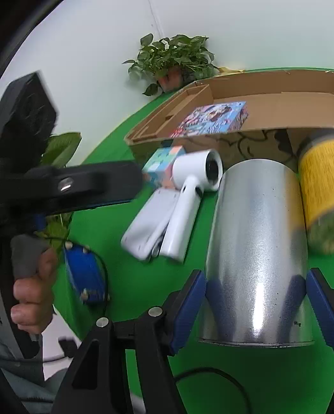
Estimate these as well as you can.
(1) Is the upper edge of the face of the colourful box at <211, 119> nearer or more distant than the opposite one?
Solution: More distant.
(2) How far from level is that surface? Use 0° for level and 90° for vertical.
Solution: 1°.
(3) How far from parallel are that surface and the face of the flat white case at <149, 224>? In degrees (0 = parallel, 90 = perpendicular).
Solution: 1°.
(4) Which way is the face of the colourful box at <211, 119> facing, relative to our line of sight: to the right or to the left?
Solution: Left.
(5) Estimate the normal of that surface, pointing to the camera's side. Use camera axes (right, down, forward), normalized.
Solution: x=-0.49, y=-0.61, z=-0.62
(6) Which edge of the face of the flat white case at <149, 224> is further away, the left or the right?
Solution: Left.
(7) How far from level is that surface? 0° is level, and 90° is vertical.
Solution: 2°.
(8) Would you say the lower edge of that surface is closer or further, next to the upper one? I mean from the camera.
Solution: Closer.
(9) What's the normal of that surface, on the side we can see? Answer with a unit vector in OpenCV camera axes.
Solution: x=-0.48, y=-0.60, z=-0.64
